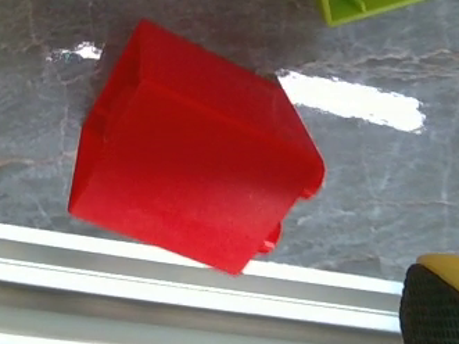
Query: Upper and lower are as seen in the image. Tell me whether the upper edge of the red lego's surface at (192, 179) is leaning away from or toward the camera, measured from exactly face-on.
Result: toward the camera
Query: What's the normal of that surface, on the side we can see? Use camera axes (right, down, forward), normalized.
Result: [0.12, 0.57, -0.82]
